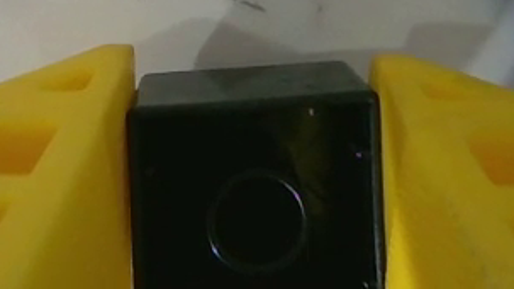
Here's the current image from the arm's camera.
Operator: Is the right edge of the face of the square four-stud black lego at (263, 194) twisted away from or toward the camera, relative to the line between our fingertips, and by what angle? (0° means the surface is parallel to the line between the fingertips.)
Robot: away by 4 deg
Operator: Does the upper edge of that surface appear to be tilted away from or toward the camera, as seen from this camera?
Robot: toward
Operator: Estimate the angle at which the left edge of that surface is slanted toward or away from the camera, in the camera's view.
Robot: toward by 5 deg
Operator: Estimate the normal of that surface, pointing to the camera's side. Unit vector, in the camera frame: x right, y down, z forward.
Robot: [0.06, 0.37, -0.93]
